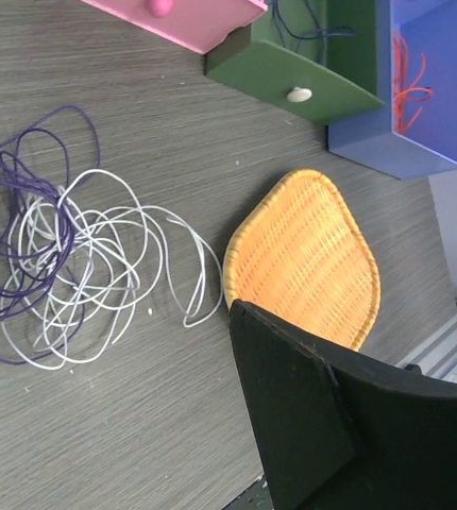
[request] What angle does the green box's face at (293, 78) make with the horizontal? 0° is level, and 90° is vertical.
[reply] 90 degrees
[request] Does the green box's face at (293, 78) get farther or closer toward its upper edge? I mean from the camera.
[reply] closer
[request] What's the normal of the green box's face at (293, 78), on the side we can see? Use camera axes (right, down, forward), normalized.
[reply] [-0.03, 0.99, -0.13]
